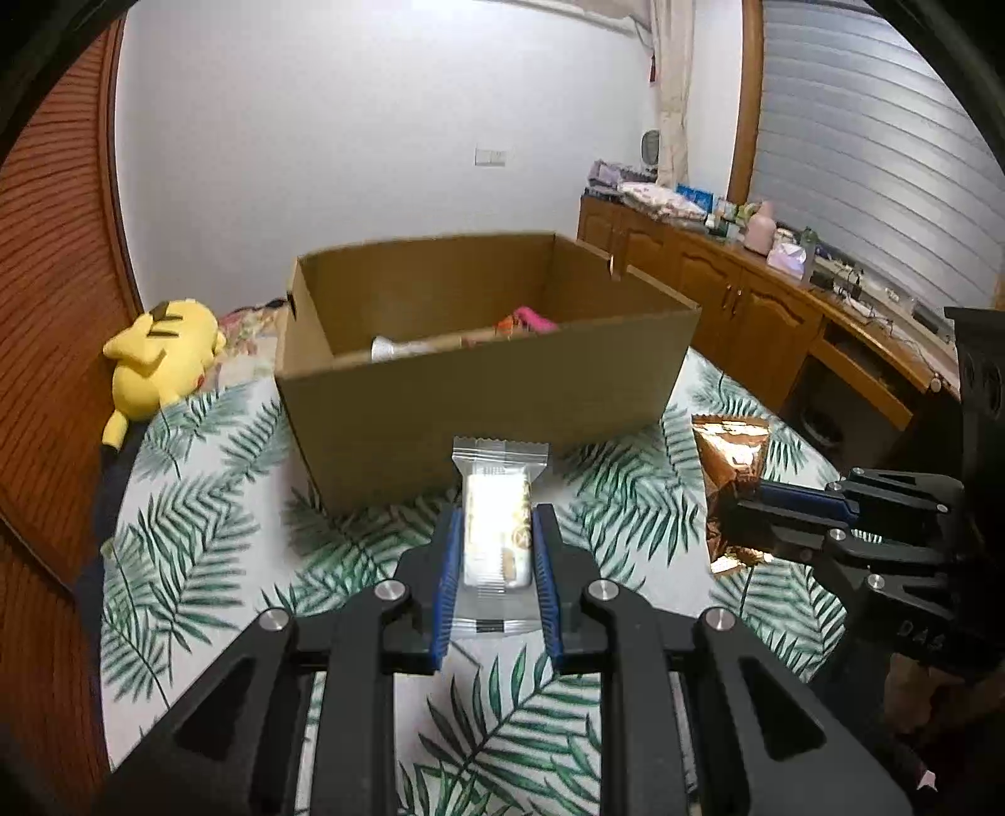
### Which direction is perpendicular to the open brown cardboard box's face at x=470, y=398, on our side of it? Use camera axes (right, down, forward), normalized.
(0.41, 0.63, -0.66)

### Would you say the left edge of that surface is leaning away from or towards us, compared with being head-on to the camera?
Towards.

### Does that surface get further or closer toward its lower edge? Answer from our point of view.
Further.

